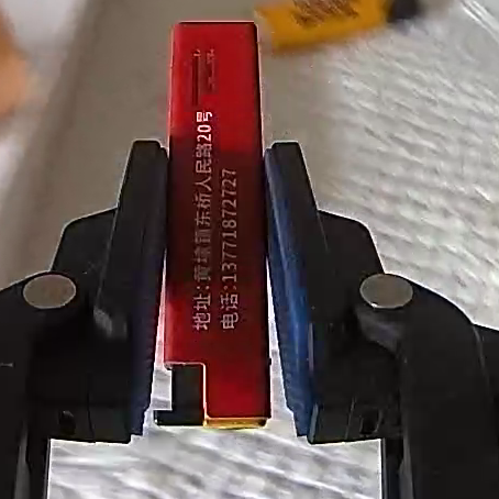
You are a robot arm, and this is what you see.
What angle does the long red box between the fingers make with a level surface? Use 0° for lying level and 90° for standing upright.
13°
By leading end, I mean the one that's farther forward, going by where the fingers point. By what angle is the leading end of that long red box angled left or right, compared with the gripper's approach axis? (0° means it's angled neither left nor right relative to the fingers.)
left by 1°
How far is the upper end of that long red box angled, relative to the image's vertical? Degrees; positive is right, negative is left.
-1
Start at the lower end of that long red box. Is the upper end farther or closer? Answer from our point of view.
farther
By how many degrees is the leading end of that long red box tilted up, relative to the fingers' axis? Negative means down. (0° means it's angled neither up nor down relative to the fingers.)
34
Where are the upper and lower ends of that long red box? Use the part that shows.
(210, 20) and (219, 429)
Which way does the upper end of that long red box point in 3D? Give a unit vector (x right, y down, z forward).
(-0.04, -0.94, 0.35)
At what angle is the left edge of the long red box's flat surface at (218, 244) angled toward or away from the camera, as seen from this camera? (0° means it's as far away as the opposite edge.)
0°
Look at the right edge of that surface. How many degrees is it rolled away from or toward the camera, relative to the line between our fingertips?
toward by 1°
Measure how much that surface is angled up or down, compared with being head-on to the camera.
up by 21°
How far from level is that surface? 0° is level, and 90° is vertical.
12°
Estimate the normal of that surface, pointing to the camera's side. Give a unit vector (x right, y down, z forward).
(0.04, -0.35, -0.93)
